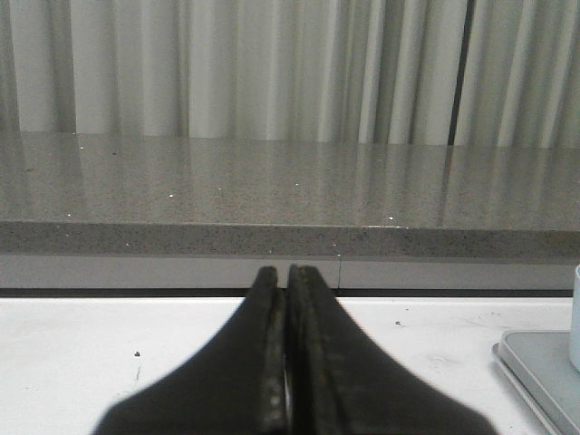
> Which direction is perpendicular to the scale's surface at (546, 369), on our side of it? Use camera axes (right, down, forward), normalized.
x=0.00, y=-0.94, z=-0.33
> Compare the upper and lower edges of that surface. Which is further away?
upper
